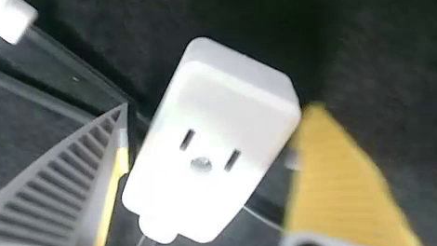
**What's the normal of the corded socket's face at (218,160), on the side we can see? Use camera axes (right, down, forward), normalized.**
x=-0.06, y=0.57, z=-0.82

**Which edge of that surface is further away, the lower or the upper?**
lower

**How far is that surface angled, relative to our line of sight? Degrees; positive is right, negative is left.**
-4

